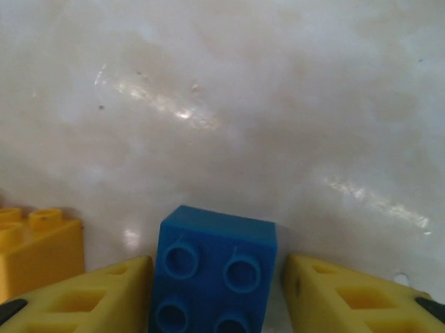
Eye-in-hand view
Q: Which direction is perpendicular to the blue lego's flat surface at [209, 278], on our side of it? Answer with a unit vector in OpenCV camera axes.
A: [-0.10, 0.12, -0.99]
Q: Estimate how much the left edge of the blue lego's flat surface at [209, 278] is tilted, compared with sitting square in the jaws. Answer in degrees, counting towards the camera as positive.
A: -6
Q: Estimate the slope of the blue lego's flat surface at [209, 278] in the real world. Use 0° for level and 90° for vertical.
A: 2°
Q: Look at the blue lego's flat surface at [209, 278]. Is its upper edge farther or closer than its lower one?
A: Closer
